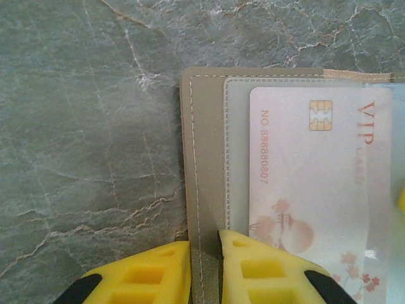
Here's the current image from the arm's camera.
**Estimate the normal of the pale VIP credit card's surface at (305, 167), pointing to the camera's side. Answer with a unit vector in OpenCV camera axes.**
[0.16, 0.06, -0.99]

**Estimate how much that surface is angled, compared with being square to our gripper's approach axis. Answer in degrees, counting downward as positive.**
-22

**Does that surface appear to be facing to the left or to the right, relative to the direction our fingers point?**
Right.

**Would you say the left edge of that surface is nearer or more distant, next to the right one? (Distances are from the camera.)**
Nearer.

